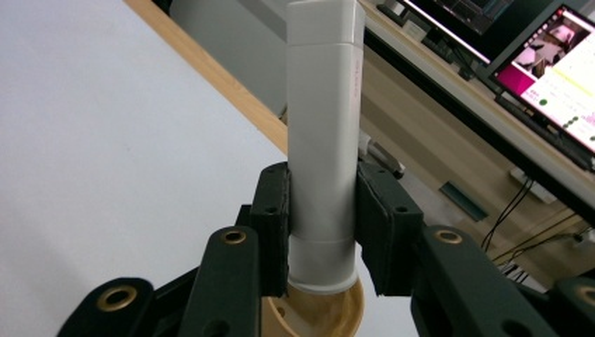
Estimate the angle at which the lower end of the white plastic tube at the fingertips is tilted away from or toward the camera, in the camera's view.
Away from the camera by 14 degrees.
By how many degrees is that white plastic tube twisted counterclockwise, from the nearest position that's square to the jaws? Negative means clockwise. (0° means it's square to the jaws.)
1
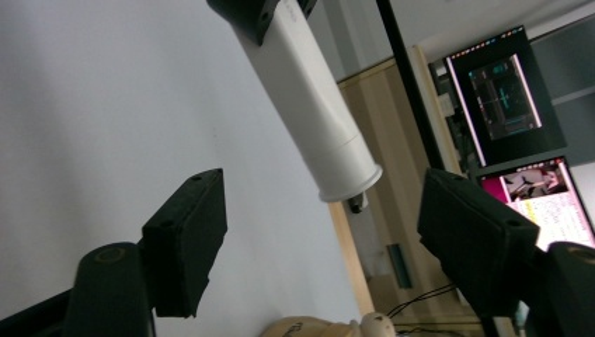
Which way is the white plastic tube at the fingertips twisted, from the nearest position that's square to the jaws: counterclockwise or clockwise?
Counterclockwise.
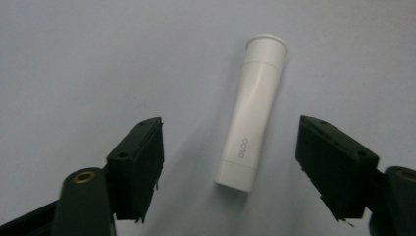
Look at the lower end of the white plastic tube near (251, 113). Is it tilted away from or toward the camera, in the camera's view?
Toward the camera.
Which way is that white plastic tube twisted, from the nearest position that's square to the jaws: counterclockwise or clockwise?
Clockwise.
